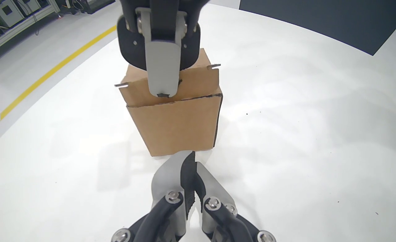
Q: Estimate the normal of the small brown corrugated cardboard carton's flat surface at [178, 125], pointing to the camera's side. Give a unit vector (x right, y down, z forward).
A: (0.15, 0.62, -0.77)
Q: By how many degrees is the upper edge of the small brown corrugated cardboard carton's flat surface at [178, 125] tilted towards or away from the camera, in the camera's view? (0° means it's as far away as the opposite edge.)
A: Towards by 40°.
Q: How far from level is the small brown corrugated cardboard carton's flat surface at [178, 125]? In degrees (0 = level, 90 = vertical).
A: 79°.
